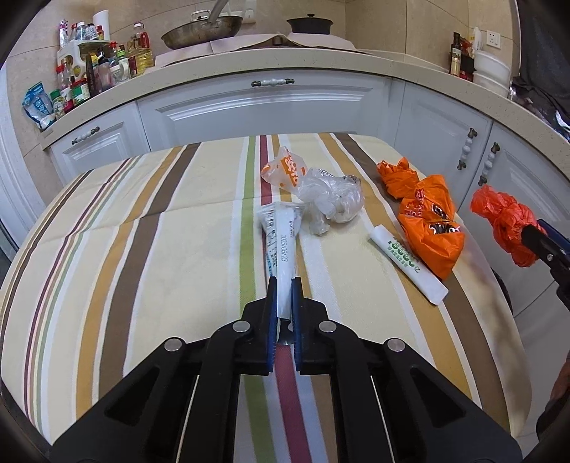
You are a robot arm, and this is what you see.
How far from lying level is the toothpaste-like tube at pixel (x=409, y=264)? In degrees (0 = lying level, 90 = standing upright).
5 degrees
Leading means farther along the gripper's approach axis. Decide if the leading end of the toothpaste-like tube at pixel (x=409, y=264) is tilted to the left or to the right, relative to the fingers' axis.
Left
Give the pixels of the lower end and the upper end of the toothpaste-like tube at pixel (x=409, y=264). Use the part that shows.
(x=443, y=300) and (x=373, y=229)
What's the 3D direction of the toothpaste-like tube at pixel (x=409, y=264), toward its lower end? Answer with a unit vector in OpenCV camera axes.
(0.55, 0.65, -0.53)
